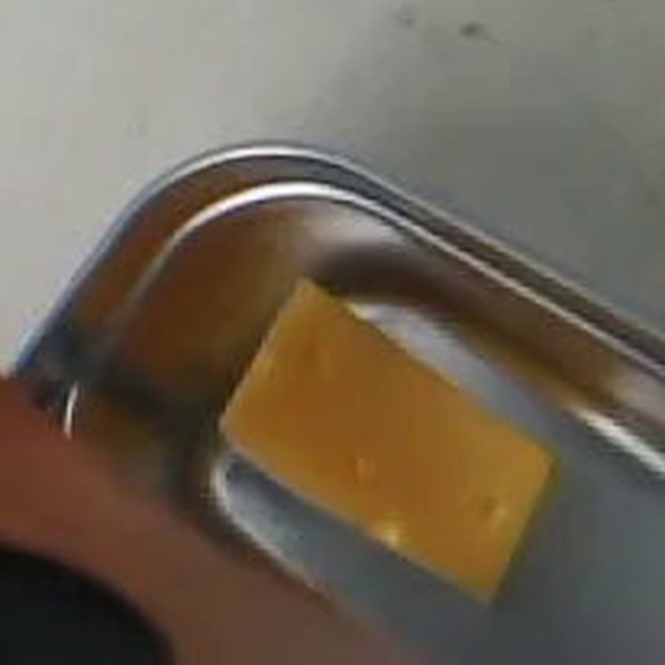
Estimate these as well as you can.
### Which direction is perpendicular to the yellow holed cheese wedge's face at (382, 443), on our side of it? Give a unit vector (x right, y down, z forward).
x=0.61, y=0.30, z=-0.74

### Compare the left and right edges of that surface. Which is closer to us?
left

